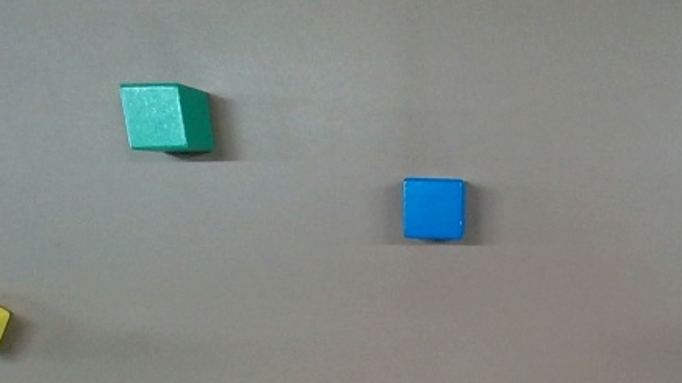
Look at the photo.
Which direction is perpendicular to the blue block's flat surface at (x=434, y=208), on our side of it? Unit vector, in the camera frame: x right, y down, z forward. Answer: [-0.26, 0.02, -0.97]
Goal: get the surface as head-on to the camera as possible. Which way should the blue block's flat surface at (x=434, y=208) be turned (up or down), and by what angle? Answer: turn it 2 degrees up
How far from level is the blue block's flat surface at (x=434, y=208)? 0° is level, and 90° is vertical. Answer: 0 degrees
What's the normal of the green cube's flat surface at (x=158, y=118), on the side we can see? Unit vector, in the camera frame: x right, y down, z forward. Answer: [-0.24, 0.04, -0.97]
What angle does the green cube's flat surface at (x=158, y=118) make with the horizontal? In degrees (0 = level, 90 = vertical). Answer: 2 degrees
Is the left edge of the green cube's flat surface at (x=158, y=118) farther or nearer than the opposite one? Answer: farther
